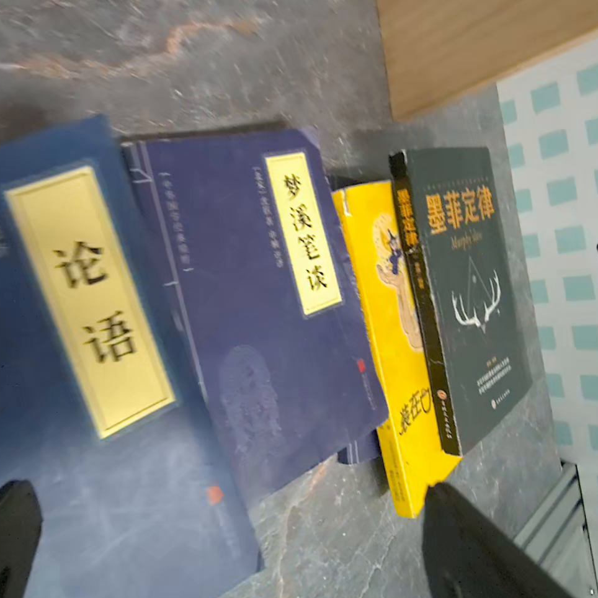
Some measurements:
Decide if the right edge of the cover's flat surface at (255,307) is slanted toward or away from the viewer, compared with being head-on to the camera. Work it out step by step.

Normal (right, down, forward): [0.65, -0.08, -0.75]
Result: away

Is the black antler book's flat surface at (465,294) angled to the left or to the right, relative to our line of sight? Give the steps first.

Normal (right, down, forward): [0.72, -0.06, -0.69]
Result: right

